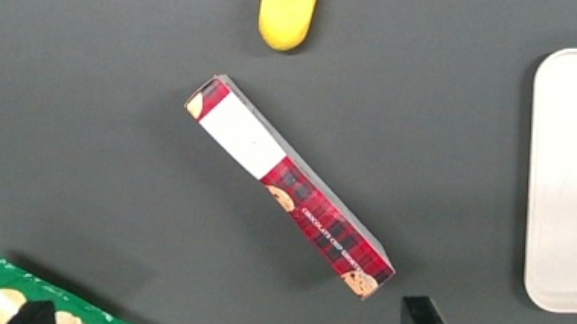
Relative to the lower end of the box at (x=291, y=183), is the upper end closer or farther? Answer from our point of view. closer
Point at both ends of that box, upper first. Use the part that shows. (x=202, y=86) and (x=383, y=283)
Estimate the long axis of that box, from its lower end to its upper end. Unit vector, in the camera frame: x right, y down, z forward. (-0.67, -0.73, -0.12)
